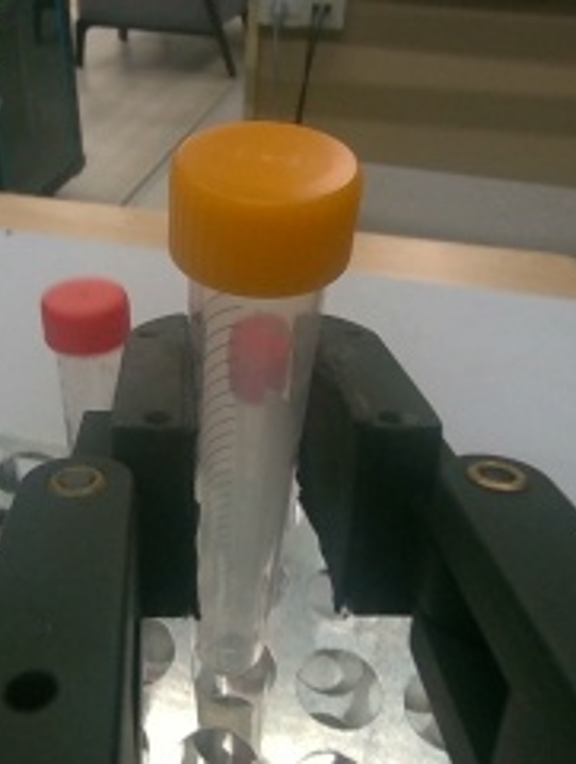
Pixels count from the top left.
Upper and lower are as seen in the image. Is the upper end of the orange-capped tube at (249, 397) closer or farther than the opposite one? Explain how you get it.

Ends: upper (269, 122); lower (227, 674)
Axis, lower to upper (right, down, forward): x=0.09, y=-0.72, z=-0.68
Result: Closer.

